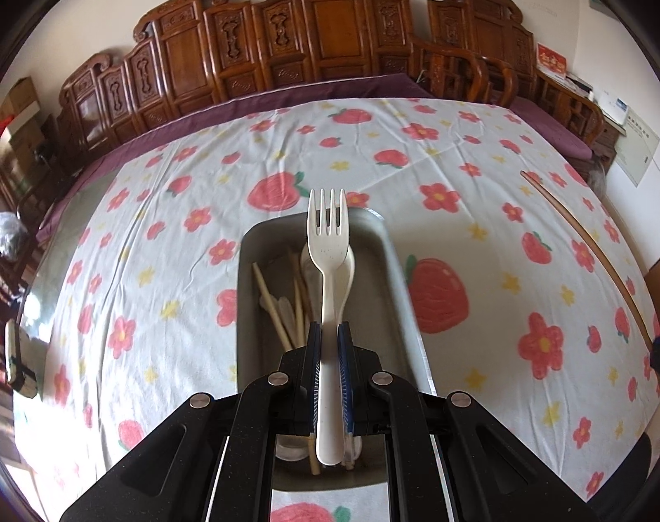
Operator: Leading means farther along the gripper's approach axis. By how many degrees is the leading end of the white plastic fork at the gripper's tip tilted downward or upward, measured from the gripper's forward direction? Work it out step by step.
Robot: Ends: upper [328, 188]; lower [330, 465]
Axis, lower to upper (right, down, forward): (-0.01, -0.87, 0.49)
Fingers: (-0.01, -0.24, 0.97)
Result: 47 deg upward
